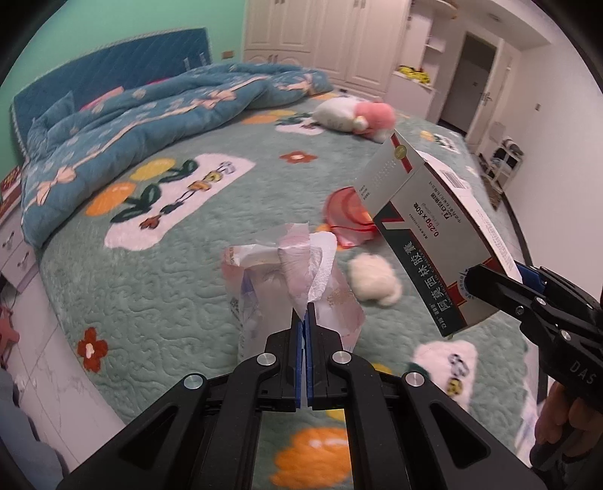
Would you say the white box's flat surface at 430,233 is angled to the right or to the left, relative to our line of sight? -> Left.
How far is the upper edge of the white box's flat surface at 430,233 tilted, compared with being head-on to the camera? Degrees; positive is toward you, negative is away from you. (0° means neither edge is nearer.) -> 4
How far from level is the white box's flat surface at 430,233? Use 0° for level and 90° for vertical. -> 78°.
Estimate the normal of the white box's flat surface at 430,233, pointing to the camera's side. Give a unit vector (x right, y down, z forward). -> x=-0.84, y=0.11, z=-0.53
